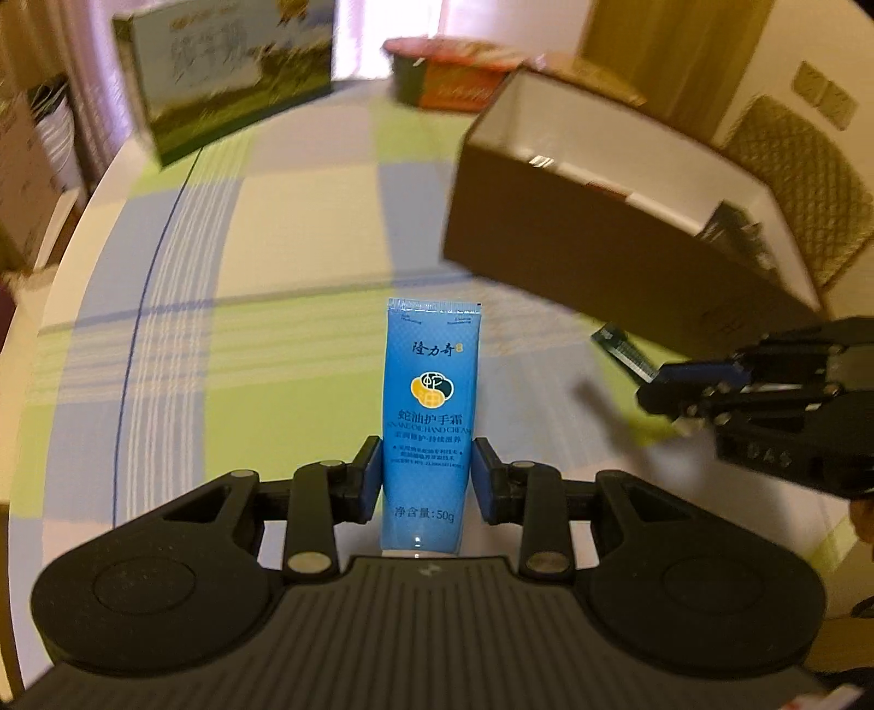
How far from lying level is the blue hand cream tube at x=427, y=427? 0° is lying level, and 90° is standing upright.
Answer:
28 degrees
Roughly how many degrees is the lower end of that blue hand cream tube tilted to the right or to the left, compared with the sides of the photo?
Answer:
to the left by 3 degrees
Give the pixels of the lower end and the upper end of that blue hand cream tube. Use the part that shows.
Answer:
x=421, y=552 and x=433, y=300
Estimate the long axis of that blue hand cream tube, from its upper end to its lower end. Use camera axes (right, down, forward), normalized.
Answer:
x=-0.04, y=1.00, z=-0.05
